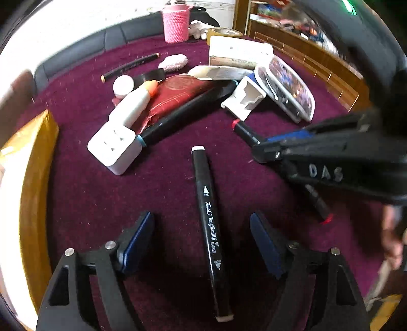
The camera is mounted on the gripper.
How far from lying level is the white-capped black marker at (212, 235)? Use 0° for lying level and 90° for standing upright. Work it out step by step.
Ends: upper (198, 145); lower (225, 322)
Axis, lower to upper (right, down, forward): x=-0.14, y=-0.86, z=0.49
Up: x=0.04, y=-0.53, z=-0.85
Result: 1°.
